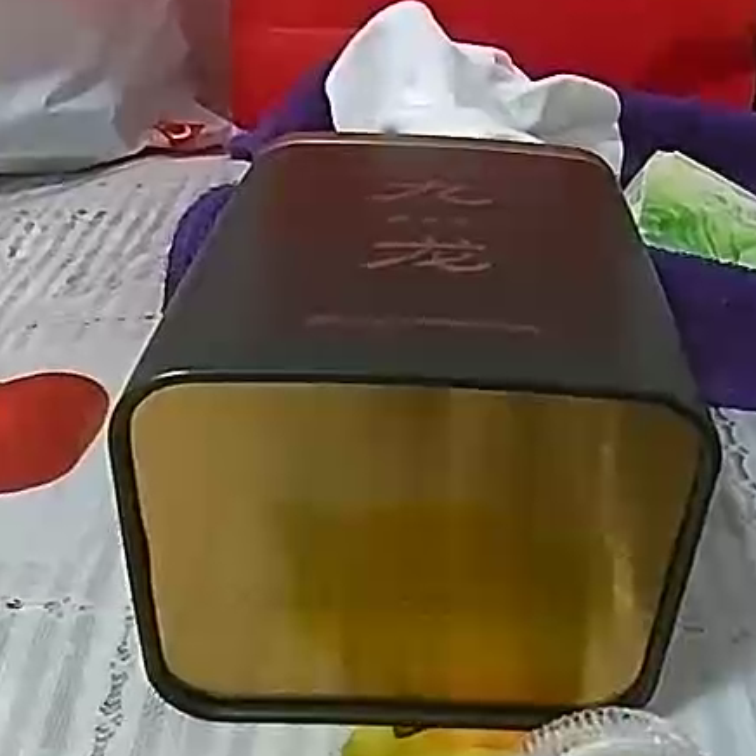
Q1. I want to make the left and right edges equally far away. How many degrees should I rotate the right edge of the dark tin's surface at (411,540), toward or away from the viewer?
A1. Turn it 1 deg away from the viewer

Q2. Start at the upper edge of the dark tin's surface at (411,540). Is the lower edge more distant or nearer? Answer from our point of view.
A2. More distant

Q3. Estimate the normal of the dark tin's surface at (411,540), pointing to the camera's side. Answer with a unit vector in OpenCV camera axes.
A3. [-0.05, 0.48, -0.88]

